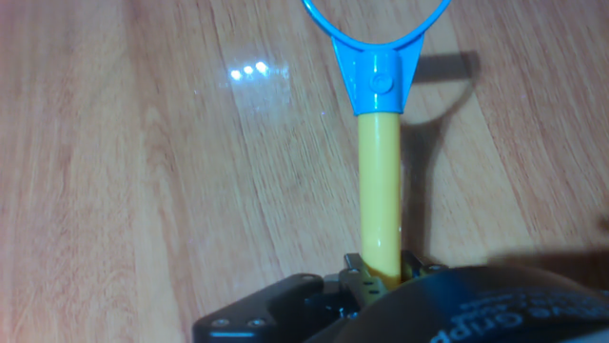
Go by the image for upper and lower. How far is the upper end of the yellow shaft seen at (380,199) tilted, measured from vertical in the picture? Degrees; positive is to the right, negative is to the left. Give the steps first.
Ends: upper (380,113); lower (380,288)
Result: 0

